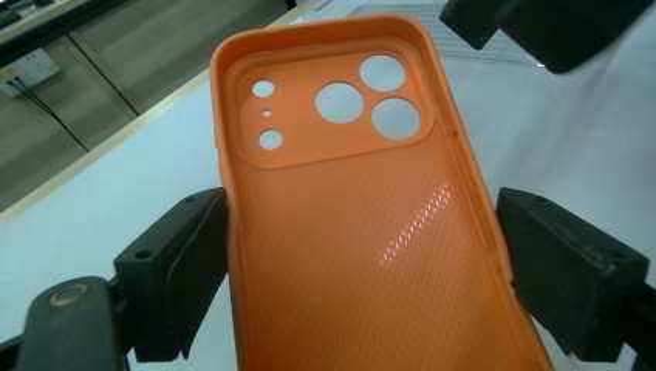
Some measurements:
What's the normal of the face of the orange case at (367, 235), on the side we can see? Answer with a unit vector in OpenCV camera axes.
x=0.00, y=-0.34, z=-0.94
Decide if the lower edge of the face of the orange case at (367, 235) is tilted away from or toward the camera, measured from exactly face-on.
Toward.
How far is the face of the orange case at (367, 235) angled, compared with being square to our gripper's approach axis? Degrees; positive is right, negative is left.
0
